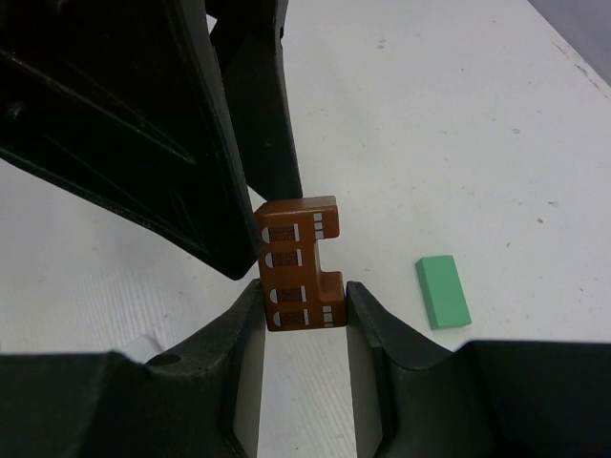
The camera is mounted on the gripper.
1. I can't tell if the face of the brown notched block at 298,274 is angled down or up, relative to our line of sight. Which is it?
down
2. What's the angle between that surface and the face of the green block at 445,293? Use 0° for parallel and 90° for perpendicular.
37°
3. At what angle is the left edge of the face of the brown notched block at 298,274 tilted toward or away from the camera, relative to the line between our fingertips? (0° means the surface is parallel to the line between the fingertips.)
0°
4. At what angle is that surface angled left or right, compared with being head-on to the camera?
2° left
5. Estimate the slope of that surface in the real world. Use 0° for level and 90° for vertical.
38°
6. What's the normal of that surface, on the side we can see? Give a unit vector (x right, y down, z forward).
[-0.02, 0.22, -0.98]
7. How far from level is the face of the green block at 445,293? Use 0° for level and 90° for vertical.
3°
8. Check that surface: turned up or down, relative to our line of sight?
up
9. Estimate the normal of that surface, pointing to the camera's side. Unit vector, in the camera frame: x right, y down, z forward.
[0.04, -0.41, -0.91]
